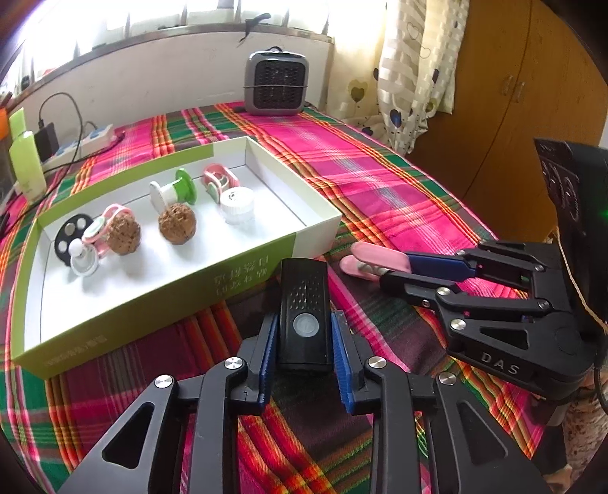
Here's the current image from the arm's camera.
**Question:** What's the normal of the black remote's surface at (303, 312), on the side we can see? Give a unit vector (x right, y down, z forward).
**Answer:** x=0.11, y=-0.68, z=-0.73

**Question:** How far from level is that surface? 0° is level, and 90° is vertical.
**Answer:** 2°.

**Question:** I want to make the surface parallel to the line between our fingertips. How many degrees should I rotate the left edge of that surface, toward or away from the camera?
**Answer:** Turn it away from the camera by 6°.

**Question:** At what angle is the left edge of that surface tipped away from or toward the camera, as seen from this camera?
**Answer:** Toward the camera by 7°.

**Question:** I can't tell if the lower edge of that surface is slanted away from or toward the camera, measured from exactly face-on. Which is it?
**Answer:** Toward the camera.

